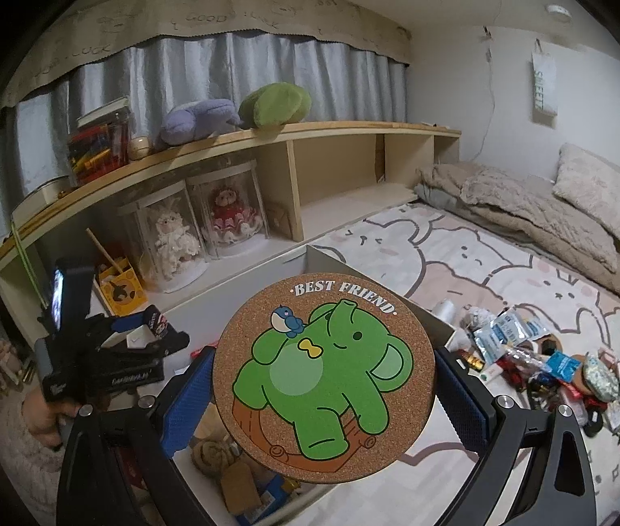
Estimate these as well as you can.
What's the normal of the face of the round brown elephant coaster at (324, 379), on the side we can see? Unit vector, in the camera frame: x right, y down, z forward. x=-0.06, y=-0.63, z=-0.78
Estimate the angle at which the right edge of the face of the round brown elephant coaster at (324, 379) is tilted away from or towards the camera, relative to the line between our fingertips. 1 degree towards the camera.
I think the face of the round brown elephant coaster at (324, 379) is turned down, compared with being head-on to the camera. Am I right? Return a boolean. False
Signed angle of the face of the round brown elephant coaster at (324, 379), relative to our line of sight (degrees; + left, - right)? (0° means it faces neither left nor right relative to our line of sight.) 1
